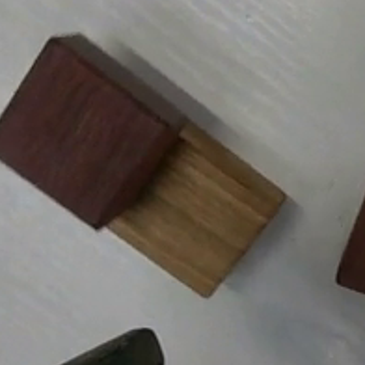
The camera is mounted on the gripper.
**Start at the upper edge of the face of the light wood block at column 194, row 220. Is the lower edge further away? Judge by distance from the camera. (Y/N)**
Y

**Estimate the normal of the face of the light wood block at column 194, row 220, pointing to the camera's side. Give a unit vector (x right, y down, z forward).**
x=-0.25, y=0.25, z=-0.94

